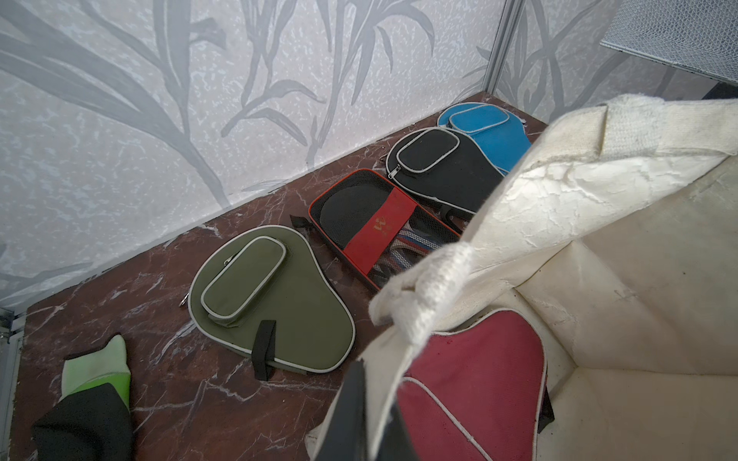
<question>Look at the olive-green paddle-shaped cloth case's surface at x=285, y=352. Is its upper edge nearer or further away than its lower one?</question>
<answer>Further away</answer>
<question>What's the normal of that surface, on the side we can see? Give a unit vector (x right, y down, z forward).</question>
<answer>x=-0.02, y=-0.59, z=-0.81</answer>
